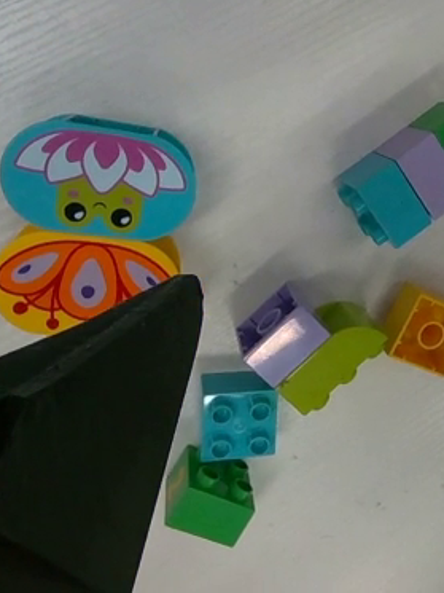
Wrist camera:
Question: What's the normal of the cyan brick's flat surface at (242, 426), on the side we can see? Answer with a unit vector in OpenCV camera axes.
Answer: (0.06, 0.31, -0.95)

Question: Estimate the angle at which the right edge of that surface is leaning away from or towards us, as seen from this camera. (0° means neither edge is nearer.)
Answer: 6 deg away from us.

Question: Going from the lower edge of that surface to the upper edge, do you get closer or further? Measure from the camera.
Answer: Closer.

